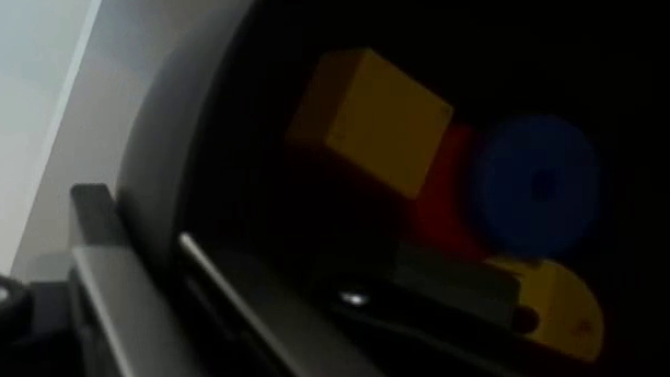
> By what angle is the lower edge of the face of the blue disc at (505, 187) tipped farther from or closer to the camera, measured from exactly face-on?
farther by 3 degrees
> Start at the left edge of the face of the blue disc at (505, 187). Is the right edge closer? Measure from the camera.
no
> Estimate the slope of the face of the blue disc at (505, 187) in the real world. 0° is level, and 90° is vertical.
12 degrees
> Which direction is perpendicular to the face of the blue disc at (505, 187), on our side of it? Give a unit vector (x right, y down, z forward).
(0.56, 0.05, -0.83)
